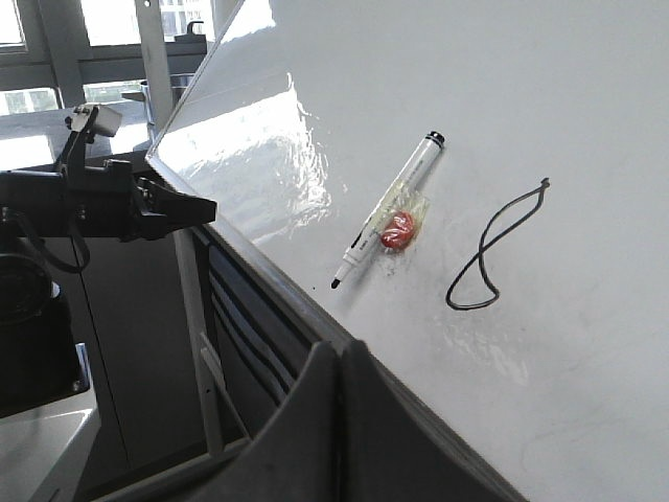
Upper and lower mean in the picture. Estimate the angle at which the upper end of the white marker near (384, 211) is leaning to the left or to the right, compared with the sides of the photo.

Right by 35°

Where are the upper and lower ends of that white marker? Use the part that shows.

(439, 133) and (331, 287)

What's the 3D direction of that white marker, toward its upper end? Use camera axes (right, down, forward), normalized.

x=0.57, y=-0.82, z=-0.08

